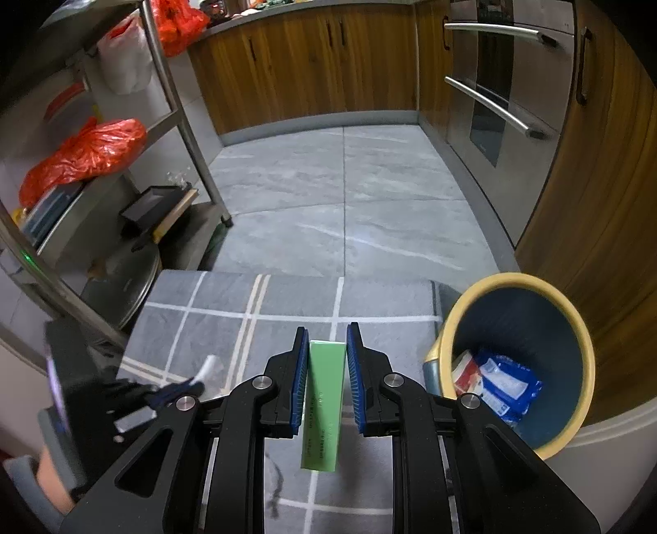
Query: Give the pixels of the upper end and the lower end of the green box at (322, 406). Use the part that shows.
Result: (326, 341) and (318, 471)
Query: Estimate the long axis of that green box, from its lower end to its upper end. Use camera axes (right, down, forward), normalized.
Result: (0.06, -0.94, 0.33)
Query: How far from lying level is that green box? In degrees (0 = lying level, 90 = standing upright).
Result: 18 degrees.
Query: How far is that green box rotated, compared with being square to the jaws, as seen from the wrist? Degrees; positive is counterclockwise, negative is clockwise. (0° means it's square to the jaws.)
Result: -4
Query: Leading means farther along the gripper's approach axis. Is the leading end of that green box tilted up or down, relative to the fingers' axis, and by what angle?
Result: 57 degrees up.
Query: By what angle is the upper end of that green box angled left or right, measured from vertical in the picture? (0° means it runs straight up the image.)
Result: 3 degrees right.
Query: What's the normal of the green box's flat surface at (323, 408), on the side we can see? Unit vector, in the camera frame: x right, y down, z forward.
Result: (0.02, -0.34, -0.94)
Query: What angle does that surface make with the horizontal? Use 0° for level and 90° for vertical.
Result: 21 degrees.
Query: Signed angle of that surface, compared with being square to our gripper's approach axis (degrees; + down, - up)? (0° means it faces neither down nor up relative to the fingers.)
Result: -33
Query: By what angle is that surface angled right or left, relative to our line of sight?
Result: 0 degrees.
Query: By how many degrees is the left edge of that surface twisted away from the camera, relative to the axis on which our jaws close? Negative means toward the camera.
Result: -1
